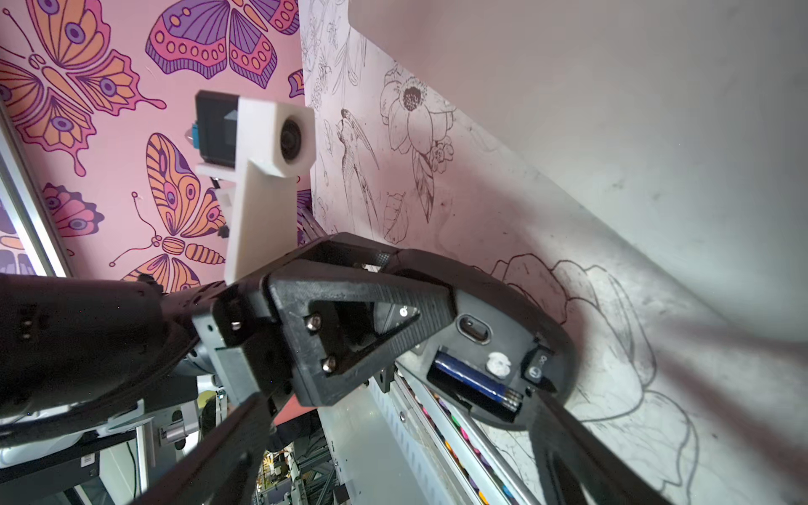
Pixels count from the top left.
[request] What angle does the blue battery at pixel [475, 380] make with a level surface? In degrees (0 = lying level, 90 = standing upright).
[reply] 35 degrees.
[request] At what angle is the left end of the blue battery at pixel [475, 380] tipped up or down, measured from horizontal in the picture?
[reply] Up by 29 degrees.
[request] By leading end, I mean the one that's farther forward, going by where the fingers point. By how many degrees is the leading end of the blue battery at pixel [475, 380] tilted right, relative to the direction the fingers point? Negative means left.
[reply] -64
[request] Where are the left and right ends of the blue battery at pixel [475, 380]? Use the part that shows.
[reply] [434, 357] and [520, 405]
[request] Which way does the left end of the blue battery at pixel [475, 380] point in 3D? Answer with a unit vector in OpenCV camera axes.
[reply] x=-0.89, y=-0.38, z=0.27
